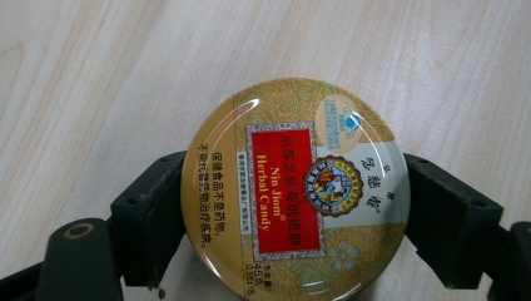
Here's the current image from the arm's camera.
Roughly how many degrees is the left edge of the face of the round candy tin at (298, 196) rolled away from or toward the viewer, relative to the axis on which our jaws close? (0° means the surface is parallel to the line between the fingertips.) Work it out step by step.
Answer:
Normal (right, down, forward): [0.02, -0.15, -0.99]
Line between the fingertips: [1.00, 0.00, 0.00]
Result: 1 degree toward the viewer.
